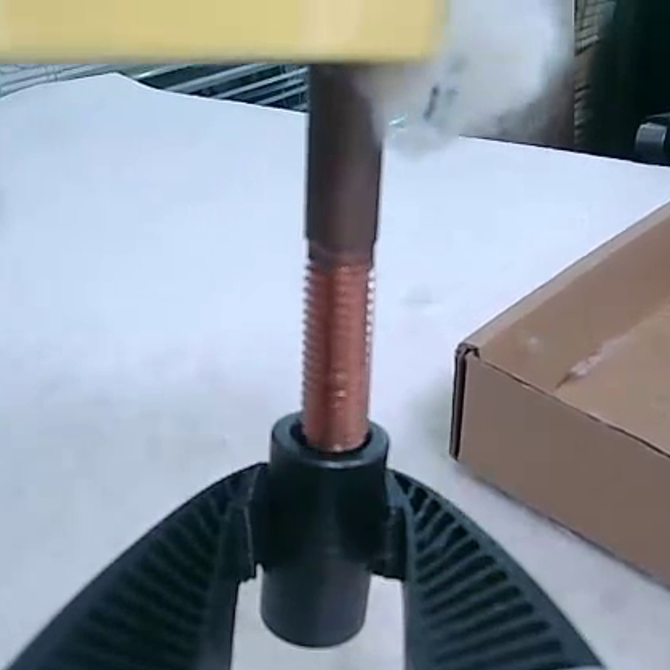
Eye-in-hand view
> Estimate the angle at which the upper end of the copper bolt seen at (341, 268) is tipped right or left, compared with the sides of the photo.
2 deg right
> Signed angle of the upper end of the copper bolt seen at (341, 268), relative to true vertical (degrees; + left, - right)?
-7
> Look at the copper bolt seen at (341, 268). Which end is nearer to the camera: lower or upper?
Upper
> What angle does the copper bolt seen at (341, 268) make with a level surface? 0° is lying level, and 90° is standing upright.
79 deg
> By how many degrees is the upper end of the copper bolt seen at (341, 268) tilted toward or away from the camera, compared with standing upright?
9 deg away
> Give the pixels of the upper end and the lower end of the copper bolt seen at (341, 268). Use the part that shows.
(346, 66) and (335, 451)
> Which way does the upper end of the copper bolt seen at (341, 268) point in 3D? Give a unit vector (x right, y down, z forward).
[0.03, -0.93, -0.37]
